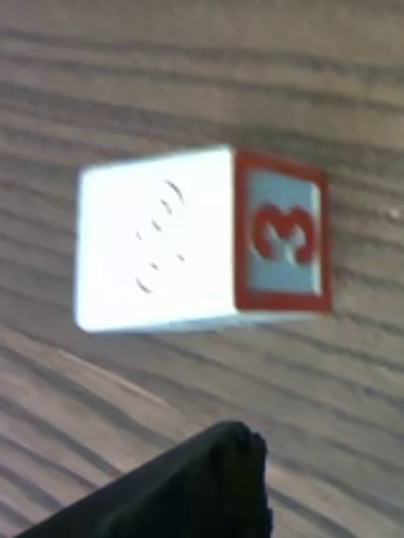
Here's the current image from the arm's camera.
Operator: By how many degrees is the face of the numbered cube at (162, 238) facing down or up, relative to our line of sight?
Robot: 6° up
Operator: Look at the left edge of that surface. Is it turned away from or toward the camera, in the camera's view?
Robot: away
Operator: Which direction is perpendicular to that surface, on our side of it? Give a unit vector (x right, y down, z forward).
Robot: [-0.62, -0.05, -0.78]
